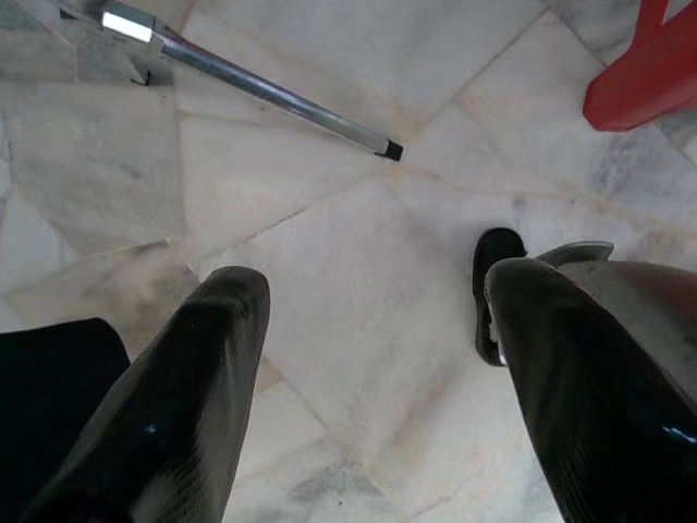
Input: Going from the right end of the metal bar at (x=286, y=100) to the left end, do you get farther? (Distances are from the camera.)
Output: No
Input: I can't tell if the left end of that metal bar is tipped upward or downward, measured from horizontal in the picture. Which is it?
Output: Upward
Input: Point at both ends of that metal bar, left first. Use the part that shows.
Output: (x=153, y=36) and (x=401, y=155)
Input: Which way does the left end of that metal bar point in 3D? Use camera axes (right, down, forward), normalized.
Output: [-0.69, -0.12, -0.71]
